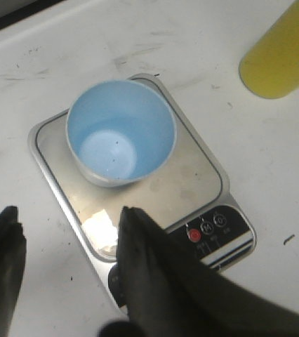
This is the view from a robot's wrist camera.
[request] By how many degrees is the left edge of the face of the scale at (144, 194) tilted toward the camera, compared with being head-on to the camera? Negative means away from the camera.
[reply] 14
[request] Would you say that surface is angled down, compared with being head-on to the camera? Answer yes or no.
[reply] no
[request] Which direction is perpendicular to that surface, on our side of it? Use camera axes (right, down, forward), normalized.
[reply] (0.25, -0.21, -0.95)
